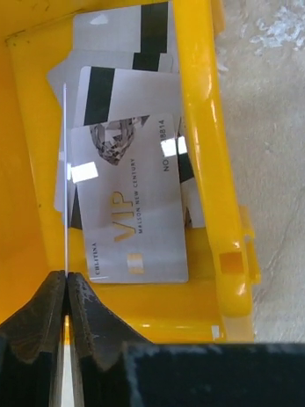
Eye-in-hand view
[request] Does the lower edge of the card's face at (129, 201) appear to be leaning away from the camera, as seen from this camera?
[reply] Yes
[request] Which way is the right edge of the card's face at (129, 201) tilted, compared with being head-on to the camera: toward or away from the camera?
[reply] Toward
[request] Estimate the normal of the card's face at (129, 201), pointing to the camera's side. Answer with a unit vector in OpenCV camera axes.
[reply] [-0.17, 0.17, -0.97]
